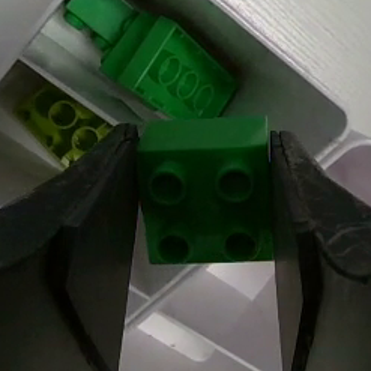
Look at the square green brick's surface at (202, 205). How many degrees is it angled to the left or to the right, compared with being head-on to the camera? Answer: left by 6 degrees
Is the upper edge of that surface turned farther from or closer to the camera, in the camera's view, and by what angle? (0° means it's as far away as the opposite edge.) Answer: closer by 33 degrees
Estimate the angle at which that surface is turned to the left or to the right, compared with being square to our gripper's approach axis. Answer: left by 2 degrees
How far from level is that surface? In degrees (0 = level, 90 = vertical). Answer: 22 degrees
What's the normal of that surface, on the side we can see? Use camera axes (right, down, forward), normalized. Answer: x=-0.11, y=0.51, z=-0.85
